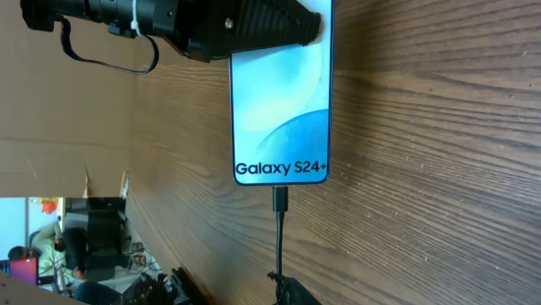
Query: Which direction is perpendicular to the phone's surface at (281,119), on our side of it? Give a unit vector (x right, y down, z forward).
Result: [0.05, 0.13, -0.99]
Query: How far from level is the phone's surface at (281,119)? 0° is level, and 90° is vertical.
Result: 53°
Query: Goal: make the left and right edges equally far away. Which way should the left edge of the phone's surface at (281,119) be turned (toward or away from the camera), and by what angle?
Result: Turn it 5° away from the camera
